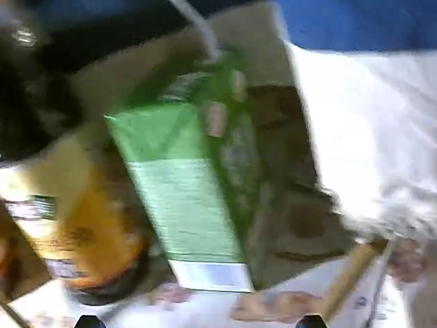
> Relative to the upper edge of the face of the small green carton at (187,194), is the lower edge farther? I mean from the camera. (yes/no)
Yes.
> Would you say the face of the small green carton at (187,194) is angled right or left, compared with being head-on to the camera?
Left.
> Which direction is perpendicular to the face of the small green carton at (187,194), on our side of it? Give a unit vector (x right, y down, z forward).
[-0.25, 0.55, -0.80]
